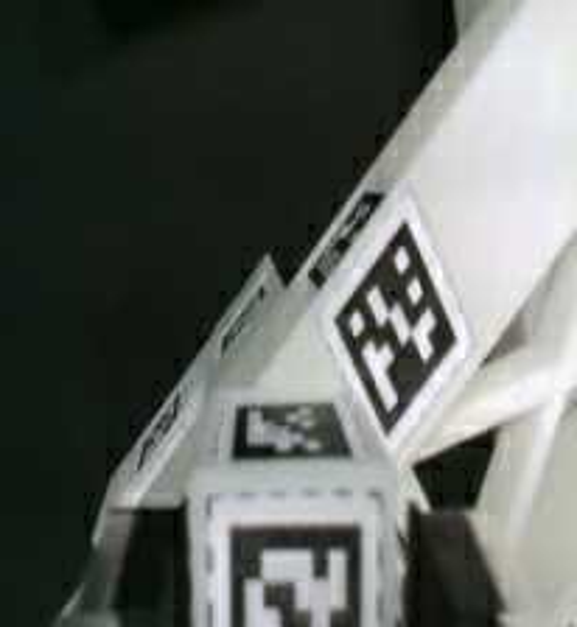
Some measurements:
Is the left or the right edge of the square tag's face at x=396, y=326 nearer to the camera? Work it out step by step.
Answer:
Normal (right, down, forward): (0.08, 0.15, -0.99)
Result: left
